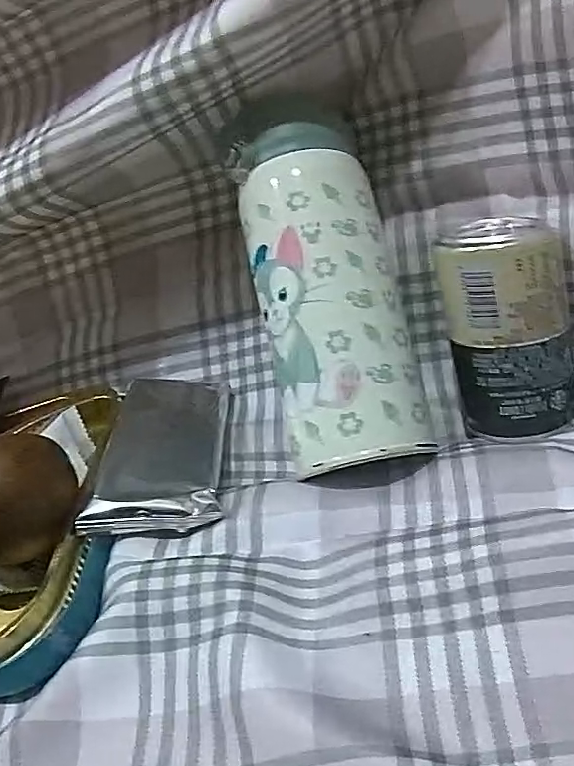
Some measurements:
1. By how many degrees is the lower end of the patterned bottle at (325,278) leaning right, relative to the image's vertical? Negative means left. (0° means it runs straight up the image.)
14
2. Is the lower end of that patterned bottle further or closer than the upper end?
Closer
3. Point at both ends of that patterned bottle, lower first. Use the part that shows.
(369,468) and (278,92)
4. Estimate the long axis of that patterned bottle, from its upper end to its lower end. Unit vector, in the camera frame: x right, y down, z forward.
x=0.21, y=0.95, z=-0.23
